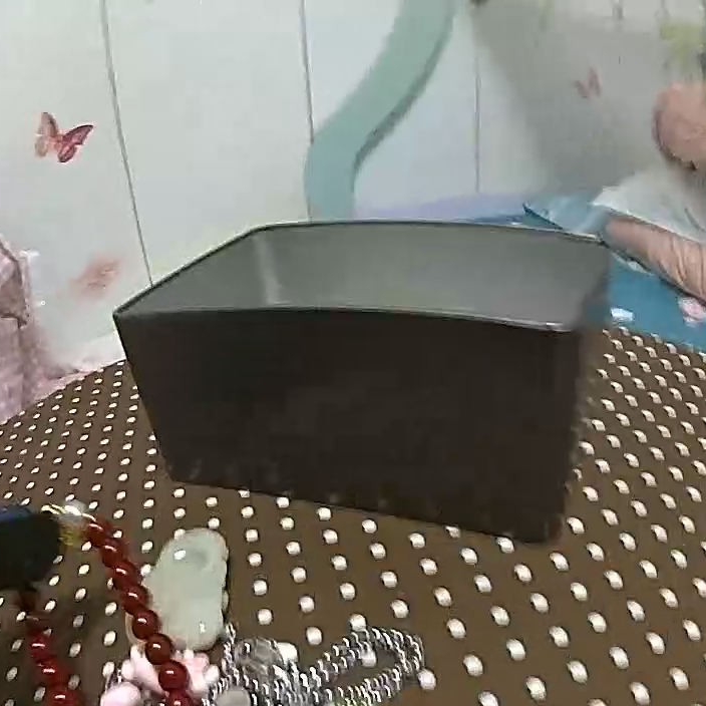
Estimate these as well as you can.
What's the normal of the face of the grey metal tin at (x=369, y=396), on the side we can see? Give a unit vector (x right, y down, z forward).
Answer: [-0.41, 0.44, -0.80]
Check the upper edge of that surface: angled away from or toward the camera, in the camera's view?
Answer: Toward.
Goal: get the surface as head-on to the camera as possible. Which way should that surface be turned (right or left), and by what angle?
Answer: Turn it right by 27 degrees.
